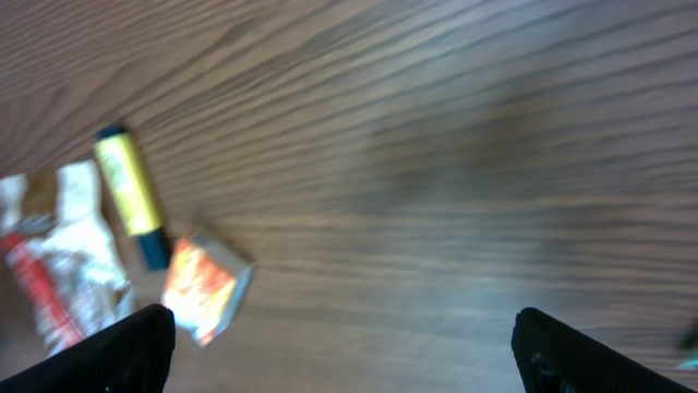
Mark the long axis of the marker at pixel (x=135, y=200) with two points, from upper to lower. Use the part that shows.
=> (x=105, y=127) and (x=163, y=269)
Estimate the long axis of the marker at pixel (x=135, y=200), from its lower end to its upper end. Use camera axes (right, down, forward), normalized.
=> (-0.28, -0.94, -0.20)
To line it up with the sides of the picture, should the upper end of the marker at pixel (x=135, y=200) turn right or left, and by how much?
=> Turn it 22° right.
